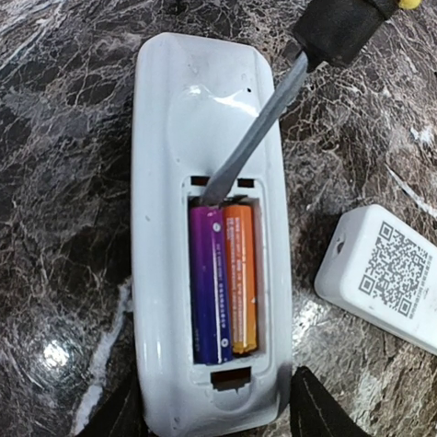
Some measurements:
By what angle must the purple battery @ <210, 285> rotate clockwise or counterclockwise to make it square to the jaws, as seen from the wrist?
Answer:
Turn it clockwise by 2 degrees
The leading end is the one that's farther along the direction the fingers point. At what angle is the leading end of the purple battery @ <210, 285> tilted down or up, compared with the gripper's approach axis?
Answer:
Up by 58 degrees
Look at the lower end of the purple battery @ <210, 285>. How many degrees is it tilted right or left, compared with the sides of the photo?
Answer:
Right by 3 degrees
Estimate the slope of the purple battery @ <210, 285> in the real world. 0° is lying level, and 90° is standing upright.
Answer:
0 degrees
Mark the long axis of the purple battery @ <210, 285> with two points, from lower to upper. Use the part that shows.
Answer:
<214, 364> and <206, 206>
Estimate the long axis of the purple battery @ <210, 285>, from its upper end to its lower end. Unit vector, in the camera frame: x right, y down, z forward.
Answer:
(0.05, 0.99, -0.14)
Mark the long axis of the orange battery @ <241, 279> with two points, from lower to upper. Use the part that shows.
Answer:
<244, 353> and <238, 205>
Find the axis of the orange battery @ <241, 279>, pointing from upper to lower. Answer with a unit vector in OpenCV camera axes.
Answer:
(0.05, 0.99, -0.12)
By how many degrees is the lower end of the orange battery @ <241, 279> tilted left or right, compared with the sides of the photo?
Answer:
Right by 2 degrees
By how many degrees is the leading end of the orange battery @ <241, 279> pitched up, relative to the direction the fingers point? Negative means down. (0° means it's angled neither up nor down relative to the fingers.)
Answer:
59
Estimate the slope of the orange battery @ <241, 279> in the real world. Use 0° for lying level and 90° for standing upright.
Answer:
2 degrees
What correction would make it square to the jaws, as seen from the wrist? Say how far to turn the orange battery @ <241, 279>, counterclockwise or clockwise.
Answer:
Turn it clockwise by 2 degrees
